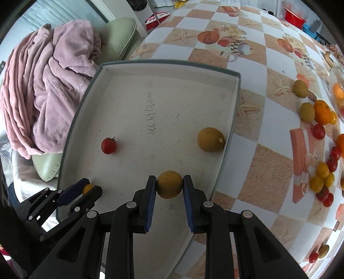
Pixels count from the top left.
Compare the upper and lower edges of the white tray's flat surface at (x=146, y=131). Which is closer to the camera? lower
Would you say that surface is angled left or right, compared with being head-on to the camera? left
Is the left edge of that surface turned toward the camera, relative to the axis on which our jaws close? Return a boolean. false
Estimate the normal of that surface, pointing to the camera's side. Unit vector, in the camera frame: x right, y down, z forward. [-0.23, -0.22, -0.95]
